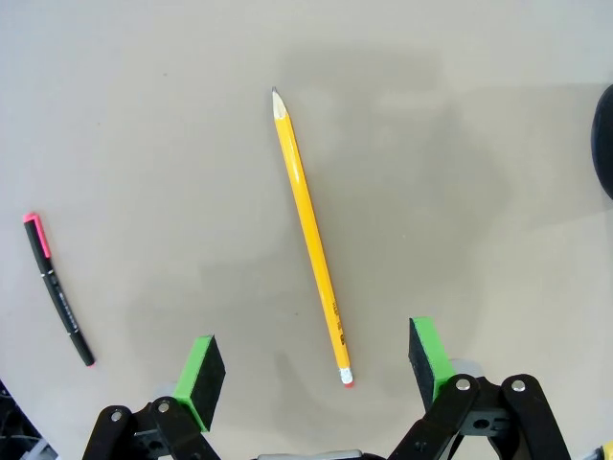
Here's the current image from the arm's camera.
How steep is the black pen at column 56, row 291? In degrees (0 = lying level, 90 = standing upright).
0 degrees
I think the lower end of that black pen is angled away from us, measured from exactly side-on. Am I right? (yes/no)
yes
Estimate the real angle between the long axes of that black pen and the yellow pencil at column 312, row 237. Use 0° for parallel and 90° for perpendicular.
2 degrees
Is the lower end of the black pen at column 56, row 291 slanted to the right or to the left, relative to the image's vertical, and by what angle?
22 degrees to the right
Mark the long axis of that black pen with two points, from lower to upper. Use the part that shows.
column 91, row 365 and column 28, row 213
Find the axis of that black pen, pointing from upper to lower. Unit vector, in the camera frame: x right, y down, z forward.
(0.21, 0.94, 0.26)
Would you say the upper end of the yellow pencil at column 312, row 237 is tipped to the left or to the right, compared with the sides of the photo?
to the left
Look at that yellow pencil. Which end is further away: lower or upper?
the lower end
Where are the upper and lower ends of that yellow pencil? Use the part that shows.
column 274, row 88 and column 349, row 387
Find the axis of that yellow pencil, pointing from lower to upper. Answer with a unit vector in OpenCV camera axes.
(-0.24, -0.94, -0.25)
